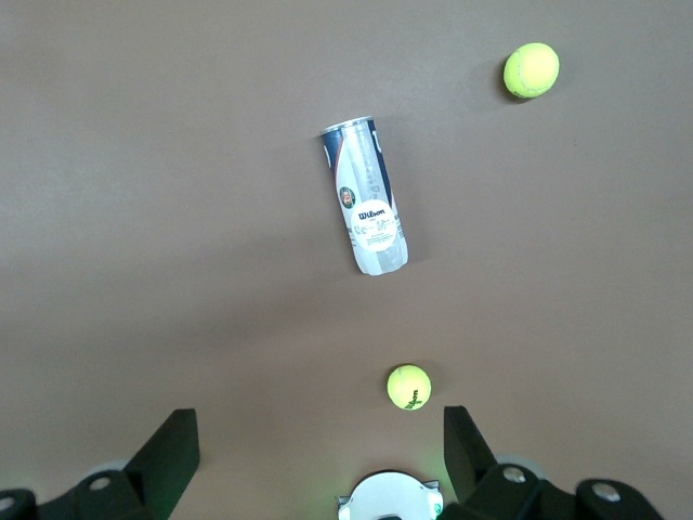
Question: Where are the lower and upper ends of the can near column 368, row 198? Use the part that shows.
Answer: column 389, row 272 and column 346, row 121

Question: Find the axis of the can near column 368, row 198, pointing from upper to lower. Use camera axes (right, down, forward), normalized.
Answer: x=0.29, y=0.93, z=0.22

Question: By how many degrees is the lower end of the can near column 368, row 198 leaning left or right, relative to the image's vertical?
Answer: Right by 16°

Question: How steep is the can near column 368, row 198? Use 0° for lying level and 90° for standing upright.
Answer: 1°

